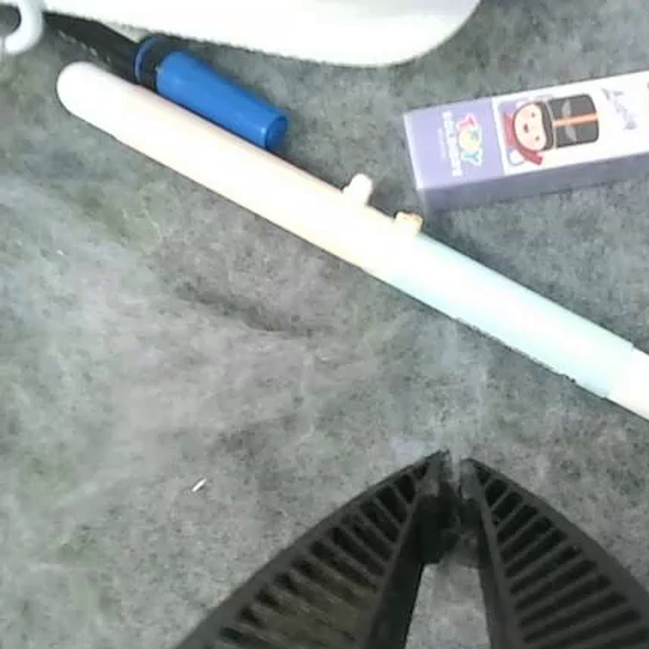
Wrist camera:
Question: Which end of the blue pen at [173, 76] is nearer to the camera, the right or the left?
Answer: the right end

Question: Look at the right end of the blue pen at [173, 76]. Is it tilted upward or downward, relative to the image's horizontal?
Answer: downward

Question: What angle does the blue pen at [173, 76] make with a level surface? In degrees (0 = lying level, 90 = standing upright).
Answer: 0 degrees

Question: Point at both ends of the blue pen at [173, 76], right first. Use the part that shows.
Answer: [285, 133] and [46, 14]

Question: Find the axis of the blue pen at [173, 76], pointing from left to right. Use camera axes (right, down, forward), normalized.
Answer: [0.84, 0.45, -0.31]

